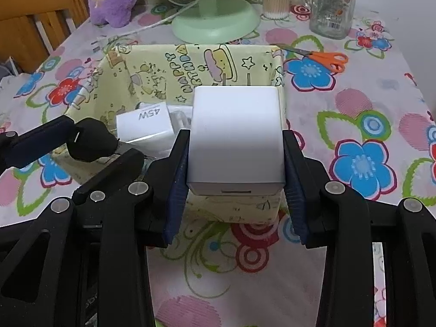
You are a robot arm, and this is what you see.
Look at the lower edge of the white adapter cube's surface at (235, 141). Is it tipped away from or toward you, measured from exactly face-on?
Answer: toward
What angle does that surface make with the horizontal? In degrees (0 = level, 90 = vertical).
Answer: 15°
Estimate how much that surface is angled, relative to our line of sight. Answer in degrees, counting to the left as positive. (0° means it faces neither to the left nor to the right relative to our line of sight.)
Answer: 2
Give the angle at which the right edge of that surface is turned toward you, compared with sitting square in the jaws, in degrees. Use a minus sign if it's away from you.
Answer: 2
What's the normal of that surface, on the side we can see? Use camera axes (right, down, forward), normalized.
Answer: x=-0.09, y=-0.27, z=-0.96
